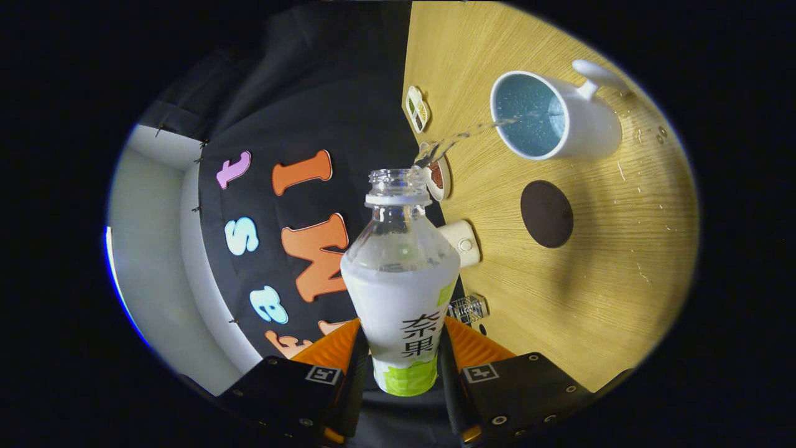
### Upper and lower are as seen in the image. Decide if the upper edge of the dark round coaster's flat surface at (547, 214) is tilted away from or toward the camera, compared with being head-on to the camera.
toward the camera

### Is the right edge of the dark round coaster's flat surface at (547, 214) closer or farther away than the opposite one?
closer

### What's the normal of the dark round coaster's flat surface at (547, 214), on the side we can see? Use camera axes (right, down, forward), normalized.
[-0.96, 0.27, -0.07]

